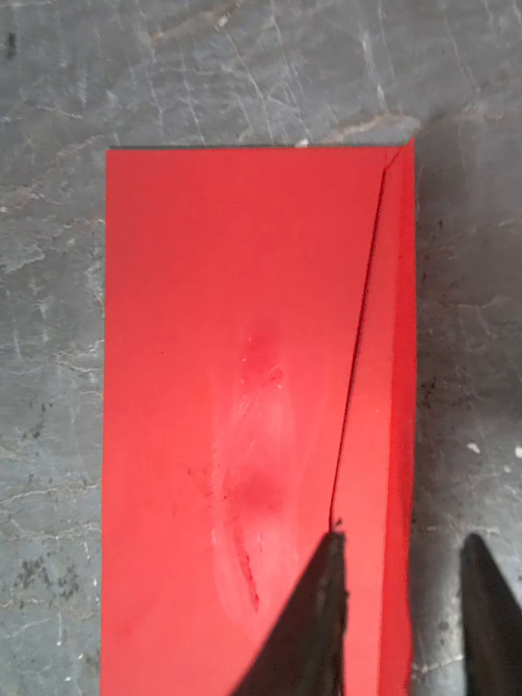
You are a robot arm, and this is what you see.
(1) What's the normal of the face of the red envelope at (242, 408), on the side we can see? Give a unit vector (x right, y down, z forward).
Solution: x=-0.53, y=0.12, z=-0.84
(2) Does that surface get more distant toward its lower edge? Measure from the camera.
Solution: yep
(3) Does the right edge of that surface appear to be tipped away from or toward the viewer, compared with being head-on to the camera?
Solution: toward the viewer
